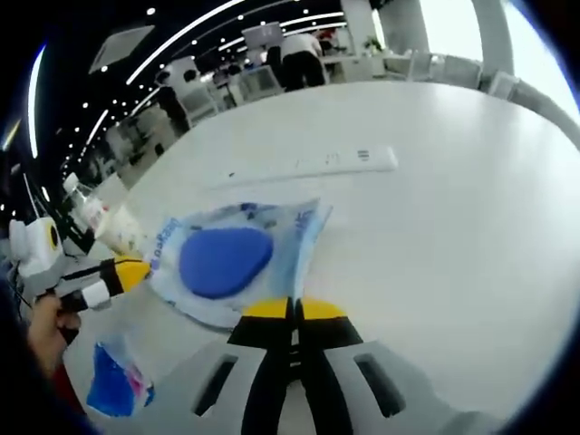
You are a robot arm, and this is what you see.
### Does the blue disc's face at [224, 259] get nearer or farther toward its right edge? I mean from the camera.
Nearer

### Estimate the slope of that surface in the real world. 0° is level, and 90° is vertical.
4°

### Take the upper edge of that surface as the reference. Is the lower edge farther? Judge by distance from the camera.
No

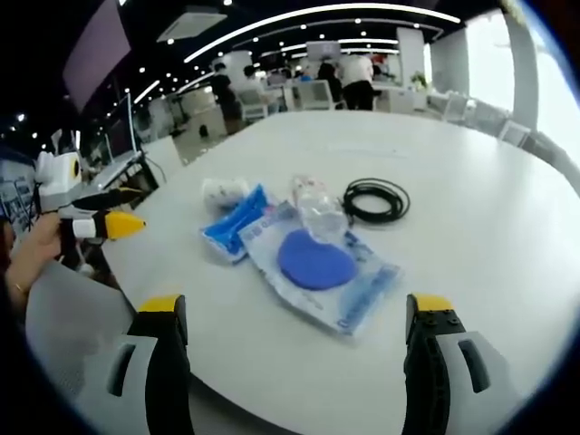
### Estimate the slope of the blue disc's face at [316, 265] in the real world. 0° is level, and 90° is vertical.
2°

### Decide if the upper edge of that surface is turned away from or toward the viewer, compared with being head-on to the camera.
Away from the viewer

